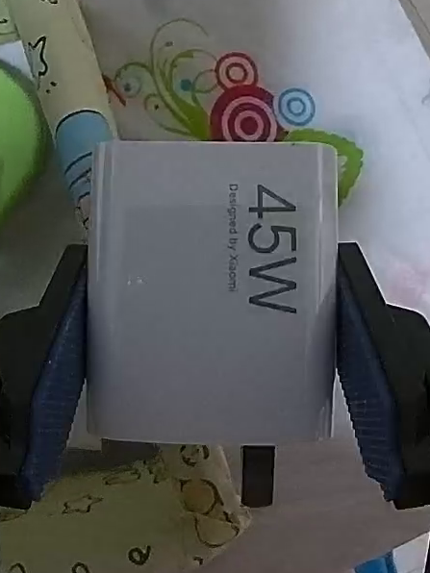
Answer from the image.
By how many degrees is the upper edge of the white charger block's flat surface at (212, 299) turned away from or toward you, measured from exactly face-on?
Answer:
Toward by 4 degrees
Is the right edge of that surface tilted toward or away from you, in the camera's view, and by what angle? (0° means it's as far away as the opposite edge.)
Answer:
Away by 2 degrees
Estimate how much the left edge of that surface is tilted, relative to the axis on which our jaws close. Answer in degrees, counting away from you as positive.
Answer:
-2
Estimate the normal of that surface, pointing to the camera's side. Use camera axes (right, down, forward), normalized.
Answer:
[0.03, 0.04, -1.00]
